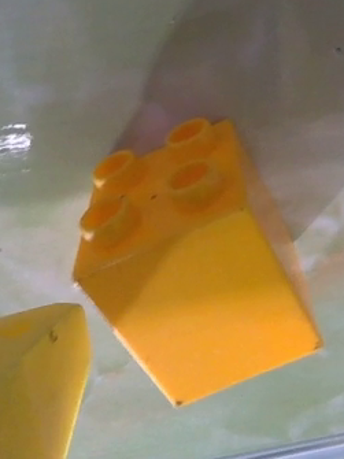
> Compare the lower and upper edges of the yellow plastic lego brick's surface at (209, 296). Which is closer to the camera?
The upper edge.
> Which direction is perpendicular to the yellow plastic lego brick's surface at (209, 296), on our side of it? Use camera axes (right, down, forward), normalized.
(0.04, 0.62, -0.79)
